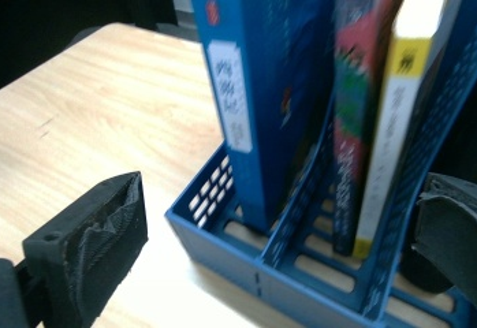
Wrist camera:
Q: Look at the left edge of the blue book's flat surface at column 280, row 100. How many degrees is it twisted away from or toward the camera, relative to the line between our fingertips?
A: Toward the camera by 58 deg
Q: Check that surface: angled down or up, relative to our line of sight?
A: Down
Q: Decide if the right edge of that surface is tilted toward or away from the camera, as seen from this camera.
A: Away from the camera
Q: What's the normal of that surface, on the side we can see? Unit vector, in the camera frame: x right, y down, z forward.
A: (0.83, 0.35, -0.43)
